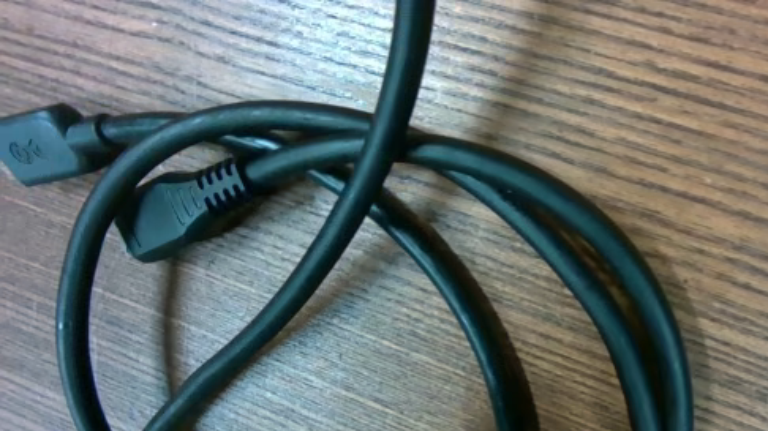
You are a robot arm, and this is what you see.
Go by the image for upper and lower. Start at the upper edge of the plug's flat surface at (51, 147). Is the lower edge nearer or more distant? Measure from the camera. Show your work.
Normal (right, down, forward): (-0.35, 0.31, -0.88)
Result: More distant.
